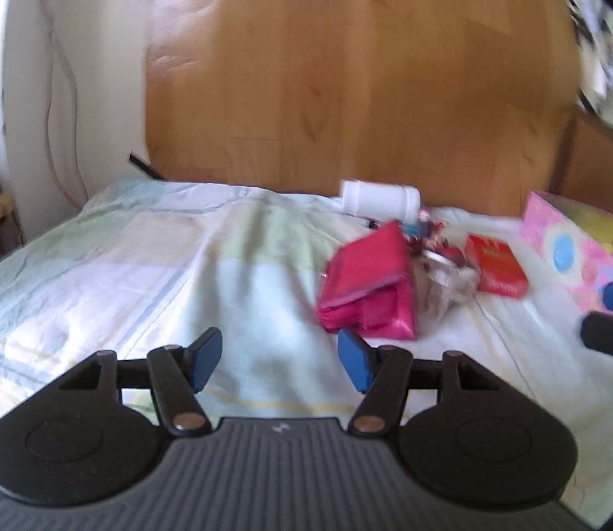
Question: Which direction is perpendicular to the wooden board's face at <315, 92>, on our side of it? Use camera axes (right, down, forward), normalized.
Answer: [-0.09, 0.51, -0.85]

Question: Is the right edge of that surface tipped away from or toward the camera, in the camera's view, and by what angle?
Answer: Toward by 3°.

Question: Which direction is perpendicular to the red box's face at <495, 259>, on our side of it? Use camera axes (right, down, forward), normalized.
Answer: [0.05, -0.84, -0.55]

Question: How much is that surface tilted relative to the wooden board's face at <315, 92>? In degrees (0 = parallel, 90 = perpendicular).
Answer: 88°.

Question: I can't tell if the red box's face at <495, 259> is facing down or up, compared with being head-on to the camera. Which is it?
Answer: Up.

